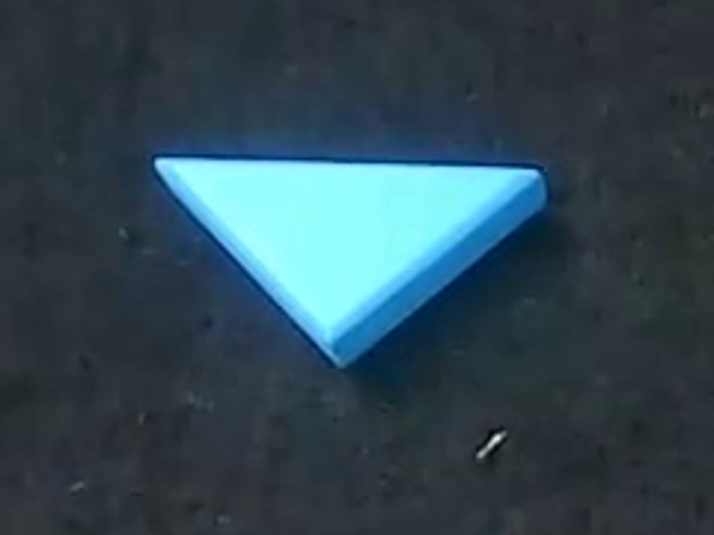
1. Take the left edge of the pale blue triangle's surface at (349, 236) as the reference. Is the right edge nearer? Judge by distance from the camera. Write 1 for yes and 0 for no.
1
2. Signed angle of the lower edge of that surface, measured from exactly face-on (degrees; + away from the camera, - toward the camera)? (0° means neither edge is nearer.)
-30
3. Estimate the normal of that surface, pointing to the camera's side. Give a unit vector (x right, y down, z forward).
x=-0.23, y=-0.47, z=-0.85
